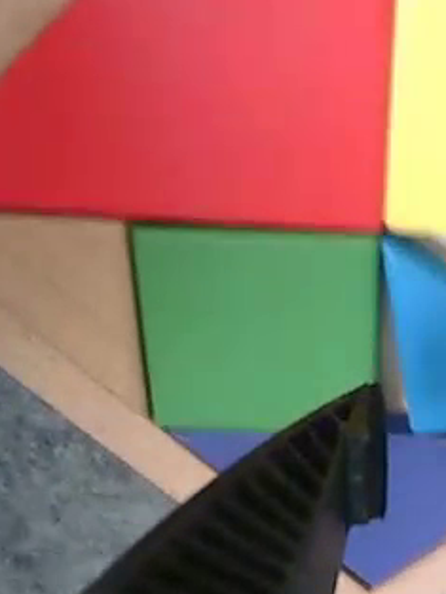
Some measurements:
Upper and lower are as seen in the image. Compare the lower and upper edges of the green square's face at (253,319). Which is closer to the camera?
Upper.
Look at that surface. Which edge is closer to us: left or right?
Right.
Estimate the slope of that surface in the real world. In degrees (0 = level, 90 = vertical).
1 degree.
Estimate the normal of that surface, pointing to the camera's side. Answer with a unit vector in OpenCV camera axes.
[-0.27, 0.47, -0.84]
